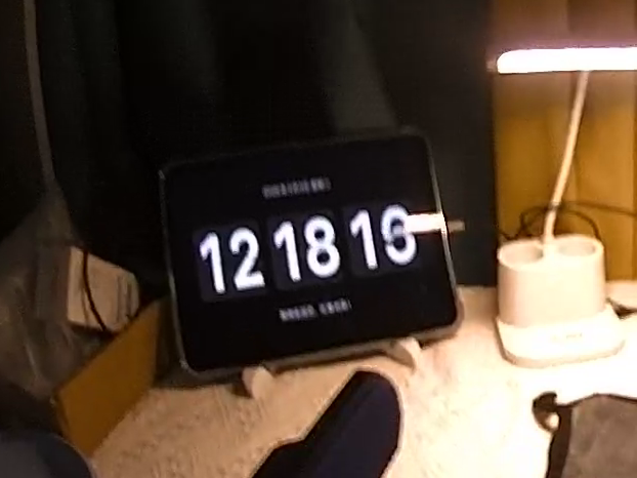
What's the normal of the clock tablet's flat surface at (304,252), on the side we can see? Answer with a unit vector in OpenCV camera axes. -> [-0.02, -0.16, -0.99]
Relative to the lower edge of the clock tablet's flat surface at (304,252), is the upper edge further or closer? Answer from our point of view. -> Further.
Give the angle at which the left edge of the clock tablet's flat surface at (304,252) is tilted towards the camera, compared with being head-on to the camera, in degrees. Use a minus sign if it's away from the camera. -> -3
